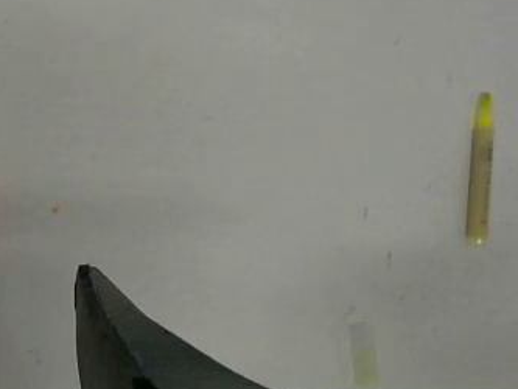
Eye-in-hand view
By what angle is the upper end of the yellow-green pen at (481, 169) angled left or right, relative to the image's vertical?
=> 4 degrees right
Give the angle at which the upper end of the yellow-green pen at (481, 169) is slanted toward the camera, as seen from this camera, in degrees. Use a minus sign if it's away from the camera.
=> -7
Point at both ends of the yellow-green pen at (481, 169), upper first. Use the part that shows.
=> (485, 93) and (476, 243)
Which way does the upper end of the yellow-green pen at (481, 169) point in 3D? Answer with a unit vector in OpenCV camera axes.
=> x=0.07, y=-0.99, z=0.08
